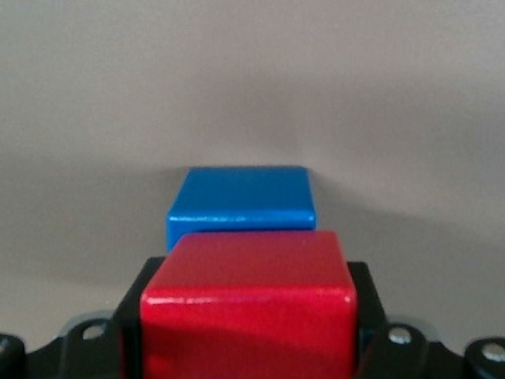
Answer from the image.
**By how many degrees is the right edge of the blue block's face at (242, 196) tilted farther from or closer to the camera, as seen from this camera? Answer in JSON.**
{"direction": "closer", "degrees": 1}

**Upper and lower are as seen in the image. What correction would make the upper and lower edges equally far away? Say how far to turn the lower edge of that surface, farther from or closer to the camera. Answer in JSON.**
{"turn": "farther", "degrees": 67}

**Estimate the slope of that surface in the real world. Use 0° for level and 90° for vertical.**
88°

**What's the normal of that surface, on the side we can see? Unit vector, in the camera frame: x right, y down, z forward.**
(0.00, -0.93, -0.38)

